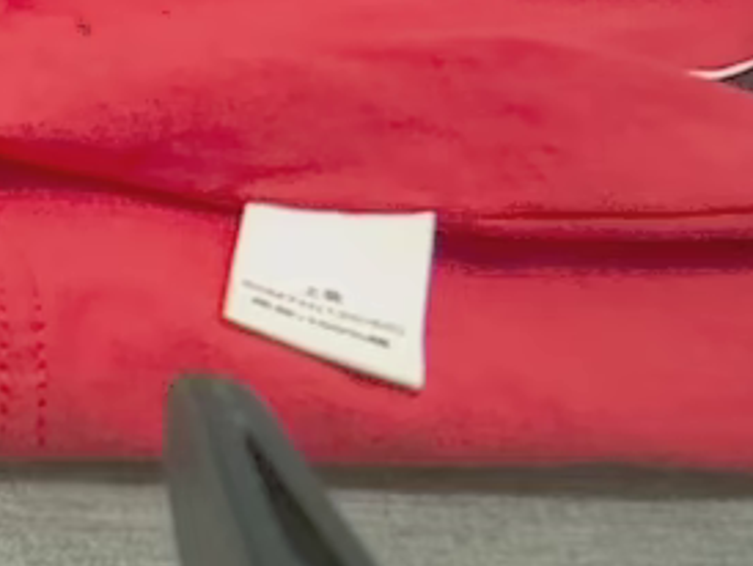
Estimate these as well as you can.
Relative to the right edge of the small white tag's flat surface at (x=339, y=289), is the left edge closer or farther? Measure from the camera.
Closer.
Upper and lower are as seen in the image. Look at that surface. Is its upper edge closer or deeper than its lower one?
Deeper.
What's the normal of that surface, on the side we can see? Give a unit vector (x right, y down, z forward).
(0.35, -0.66, -0.67)
